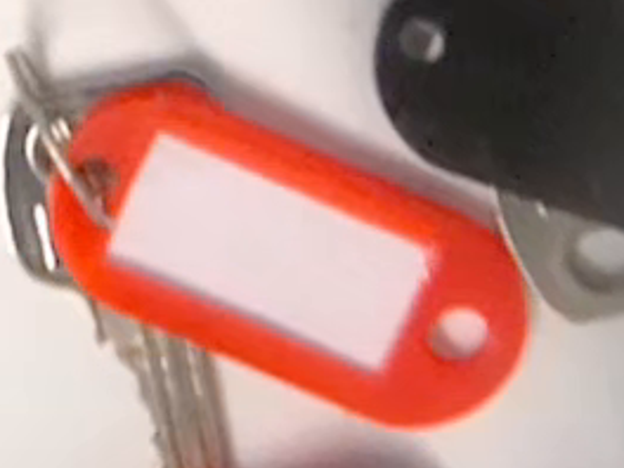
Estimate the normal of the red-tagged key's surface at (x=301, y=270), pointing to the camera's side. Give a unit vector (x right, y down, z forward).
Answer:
(0.16, 0.41, -0.90)
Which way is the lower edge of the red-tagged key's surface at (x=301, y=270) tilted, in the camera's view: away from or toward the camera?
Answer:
away
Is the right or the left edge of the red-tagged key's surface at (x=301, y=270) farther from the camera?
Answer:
right
